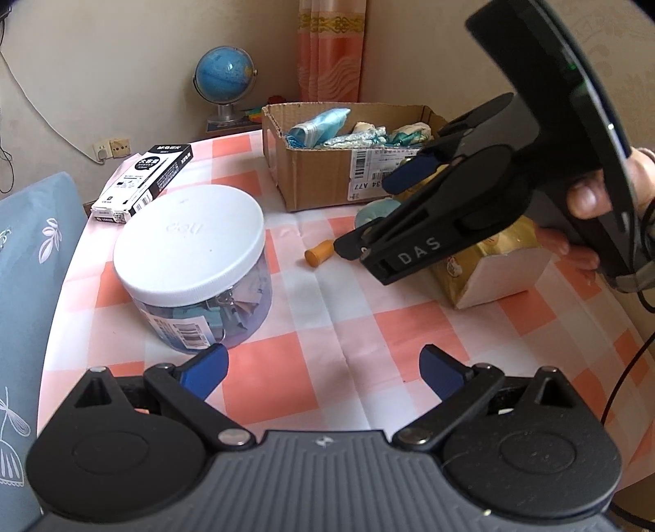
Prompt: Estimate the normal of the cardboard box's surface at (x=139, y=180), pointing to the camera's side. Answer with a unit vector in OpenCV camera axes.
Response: [0.09, -0.67, -0.73]

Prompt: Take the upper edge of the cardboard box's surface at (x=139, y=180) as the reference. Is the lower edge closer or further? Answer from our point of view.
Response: Closer.

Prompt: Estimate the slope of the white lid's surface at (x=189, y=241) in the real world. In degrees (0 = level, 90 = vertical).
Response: 1 degree.

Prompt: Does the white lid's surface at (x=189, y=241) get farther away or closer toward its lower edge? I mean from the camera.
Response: Closer.

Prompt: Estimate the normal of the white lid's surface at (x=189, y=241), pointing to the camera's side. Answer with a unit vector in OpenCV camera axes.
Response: [0.06, -0.67, -0.74]

